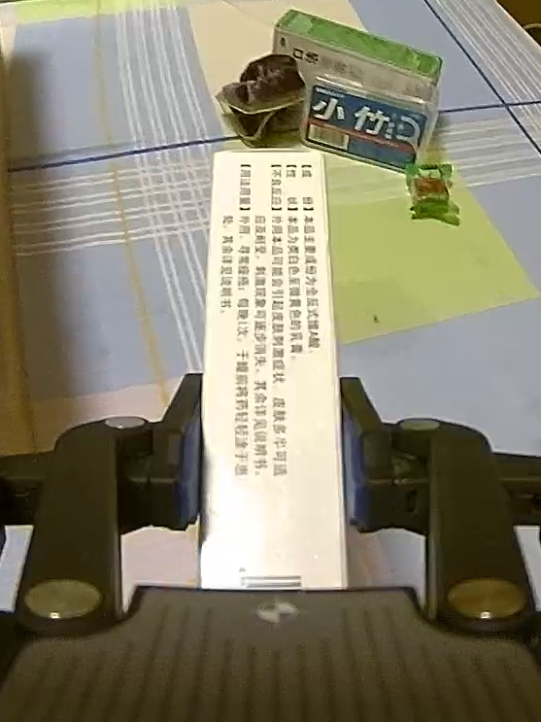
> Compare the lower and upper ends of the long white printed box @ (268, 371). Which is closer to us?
Lower
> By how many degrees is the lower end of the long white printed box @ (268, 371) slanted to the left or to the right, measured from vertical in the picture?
1 deg right
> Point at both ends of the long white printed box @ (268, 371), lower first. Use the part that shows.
(273, 589) and (263, 150)
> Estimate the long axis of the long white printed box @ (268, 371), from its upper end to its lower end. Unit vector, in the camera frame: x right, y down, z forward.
(0.02, 0.91, -0.42)
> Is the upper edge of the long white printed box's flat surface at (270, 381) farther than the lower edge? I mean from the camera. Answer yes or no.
Yes
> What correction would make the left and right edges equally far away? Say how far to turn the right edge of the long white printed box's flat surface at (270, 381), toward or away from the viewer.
0 deg
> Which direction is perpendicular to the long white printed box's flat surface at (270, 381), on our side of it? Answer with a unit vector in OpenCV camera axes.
(0.00, -0.42, -0.91)
